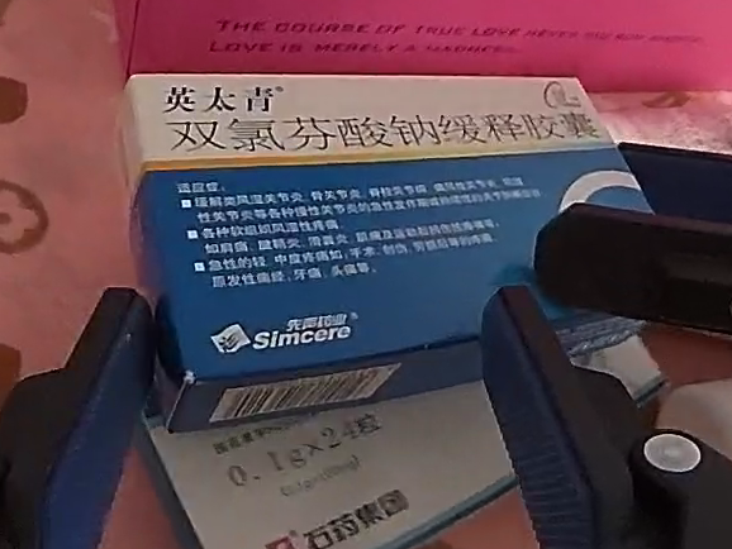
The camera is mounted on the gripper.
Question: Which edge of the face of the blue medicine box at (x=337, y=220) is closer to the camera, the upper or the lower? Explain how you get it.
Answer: Normal (right, down, forward): [0.32, -0.43, -0.84]
Result: Lower.

